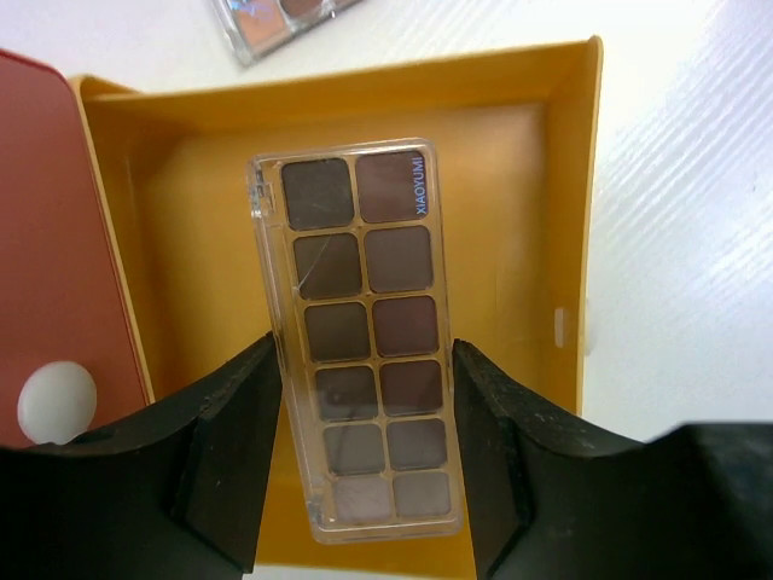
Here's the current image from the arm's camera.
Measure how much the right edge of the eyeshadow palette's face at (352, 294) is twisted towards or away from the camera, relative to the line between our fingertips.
towards by 1°
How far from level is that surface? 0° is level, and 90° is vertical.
9°
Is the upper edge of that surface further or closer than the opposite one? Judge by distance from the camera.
closer
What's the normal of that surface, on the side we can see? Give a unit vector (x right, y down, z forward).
[-0.02, 0.23, -0.97]
